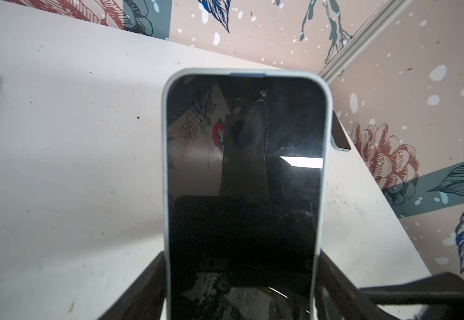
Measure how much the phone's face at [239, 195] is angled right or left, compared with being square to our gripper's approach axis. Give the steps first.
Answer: Normal (right, down, forward): x=-0.05, y=0.13, z=-0.99
Fingers: x=0.02, y=-0.47, z=0.88
Result: left by 2°
